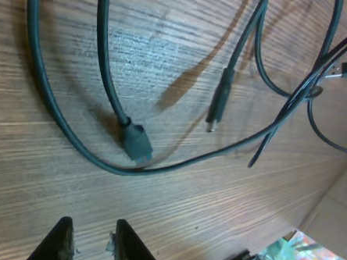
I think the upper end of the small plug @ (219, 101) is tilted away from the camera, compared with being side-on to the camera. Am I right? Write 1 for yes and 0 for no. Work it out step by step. Ends: upper (230, 68); lower (209, 132)
Axis, lower to upper (right, down, forward): (0.19, -0.83, -0.52)
Result: 0
